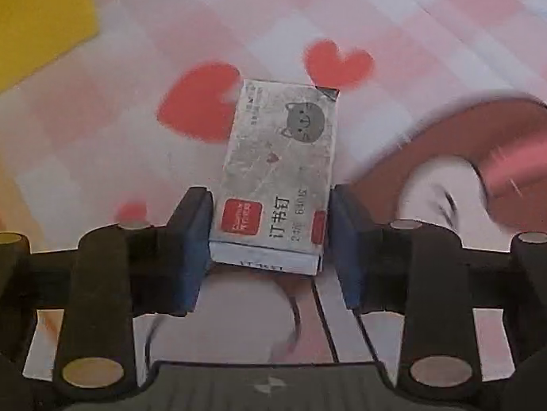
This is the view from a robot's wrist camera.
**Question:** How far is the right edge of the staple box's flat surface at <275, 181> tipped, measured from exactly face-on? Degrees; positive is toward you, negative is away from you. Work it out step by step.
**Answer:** Normal (right, down, forward): [0.00, -0.36, -0.93]
Result: 0

